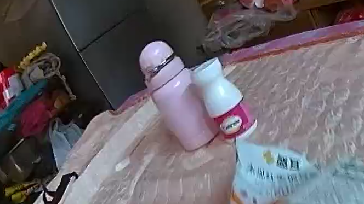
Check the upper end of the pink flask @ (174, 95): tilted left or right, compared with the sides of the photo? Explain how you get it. Ends: upper (149, 43); lower (201, 147)
Result: left
